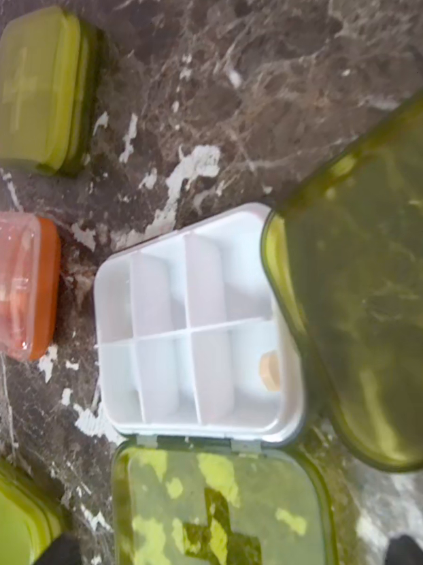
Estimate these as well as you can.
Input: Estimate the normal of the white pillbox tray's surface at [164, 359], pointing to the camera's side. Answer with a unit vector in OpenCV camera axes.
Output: [-0.55, -0.08, -0.83]
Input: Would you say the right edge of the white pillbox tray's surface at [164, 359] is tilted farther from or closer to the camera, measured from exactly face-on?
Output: closer to the camera
